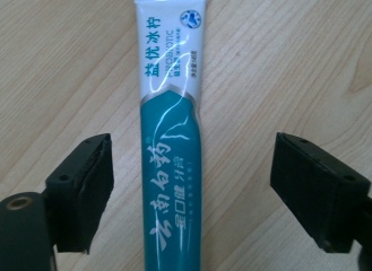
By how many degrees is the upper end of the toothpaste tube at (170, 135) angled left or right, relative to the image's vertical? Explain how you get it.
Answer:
Ends: upper (169, 0); lower (172, 270)
Result: 1° left
